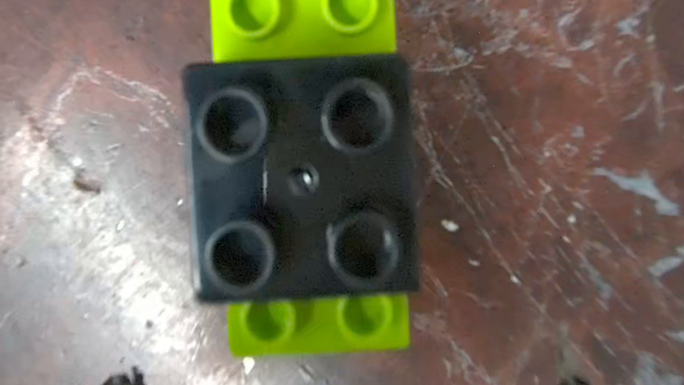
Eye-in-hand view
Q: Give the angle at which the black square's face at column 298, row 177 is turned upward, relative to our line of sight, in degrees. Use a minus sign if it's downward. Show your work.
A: Normal (right, down, forward): (-0.02, 0.15, -0.99)
Result: -7
